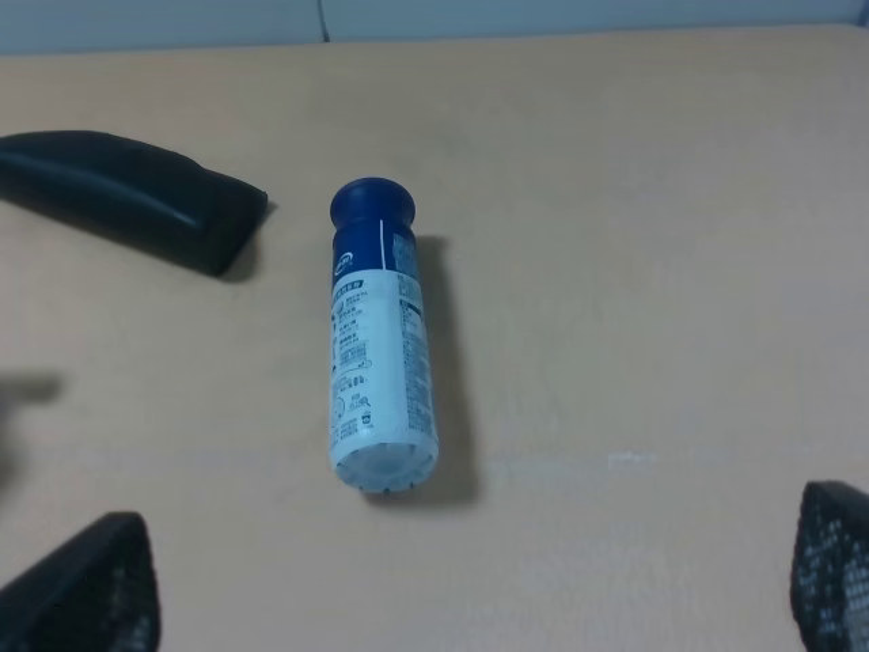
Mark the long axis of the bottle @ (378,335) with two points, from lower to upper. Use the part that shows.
(386,492) and (369,178)
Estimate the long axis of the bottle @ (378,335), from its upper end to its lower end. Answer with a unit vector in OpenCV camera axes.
x=0.09, y=0.78, z=-0.62
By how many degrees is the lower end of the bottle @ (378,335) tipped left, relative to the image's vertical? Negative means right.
-3
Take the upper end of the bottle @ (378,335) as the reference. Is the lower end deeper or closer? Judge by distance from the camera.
Closer
